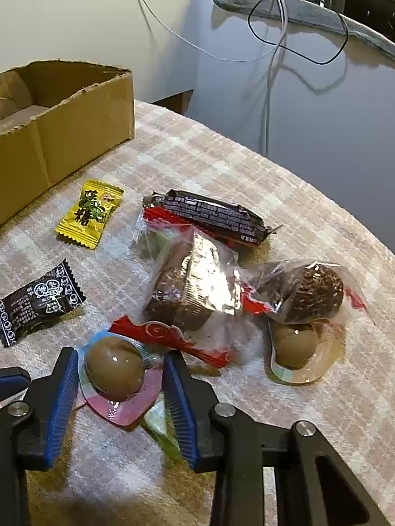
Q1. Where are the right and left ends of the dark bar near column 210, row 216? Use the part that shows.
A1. column 275, row 240 and column 144, row 196

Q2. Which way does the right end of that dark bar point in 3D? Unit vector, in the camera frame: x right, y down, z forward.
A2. (0.95, 0.31, 0.09)

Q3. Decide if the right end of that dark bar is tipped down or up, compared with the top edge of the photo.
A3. Down.

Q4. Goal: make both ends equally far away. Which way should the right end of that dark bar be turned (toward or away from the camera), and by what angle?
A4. Turn it toward the camera by 5°.

